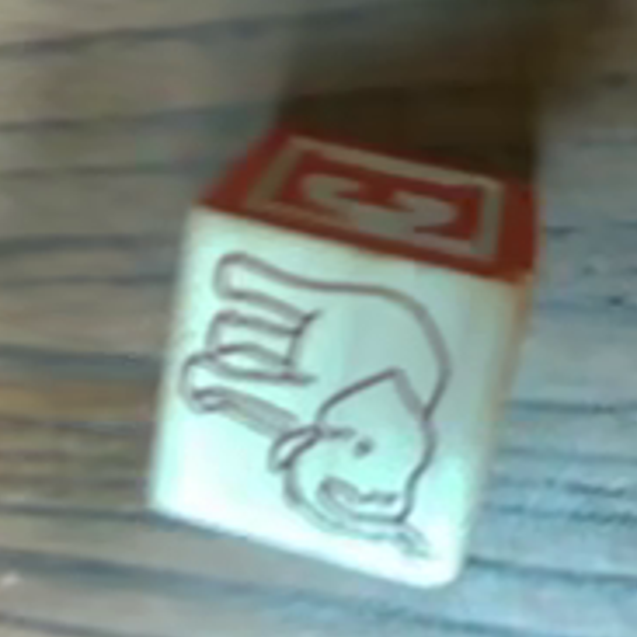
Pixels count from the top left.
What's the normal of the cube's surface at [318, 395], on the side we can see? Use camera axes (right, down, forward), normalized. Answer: x=-0.20, y=0.38, z=-0.90
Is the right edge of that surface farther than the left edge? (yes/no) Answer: No
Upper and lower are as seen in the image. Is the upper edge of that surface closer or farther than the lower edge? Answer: Closer
